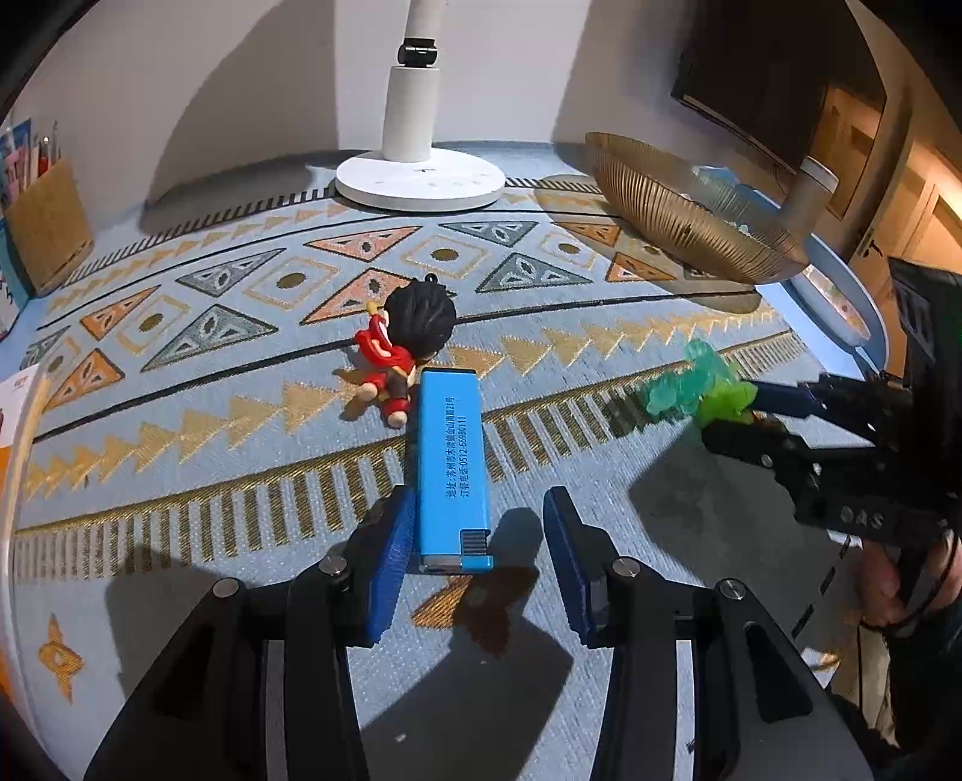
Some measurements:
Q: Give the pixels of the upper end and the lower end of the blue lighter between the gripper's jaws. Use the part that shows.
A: (452, 367) and (448, 574)
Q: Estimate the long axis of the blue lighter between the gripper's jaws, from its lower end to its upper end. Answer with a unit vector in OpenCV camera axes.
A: x=-0.02, y=-0.77, z=0.64
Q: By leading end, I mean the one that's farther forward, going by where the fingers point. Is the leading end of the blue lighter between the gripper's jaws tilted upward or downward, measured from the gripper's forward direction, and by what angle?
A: 37° upward
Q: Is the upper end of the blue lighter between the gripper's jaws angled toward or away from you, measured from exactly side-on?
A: away from me
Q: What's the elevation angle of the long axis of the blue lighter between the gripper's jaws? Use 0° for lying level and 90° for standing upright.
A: 1°
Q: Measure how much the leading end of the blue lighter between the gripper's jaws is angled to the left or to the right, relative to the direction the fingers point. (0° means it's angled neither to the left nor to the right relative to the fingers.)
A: 1° to the left
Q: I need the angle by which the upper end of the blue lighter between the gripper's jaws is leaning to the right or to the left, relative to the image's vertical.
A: 1° to the right
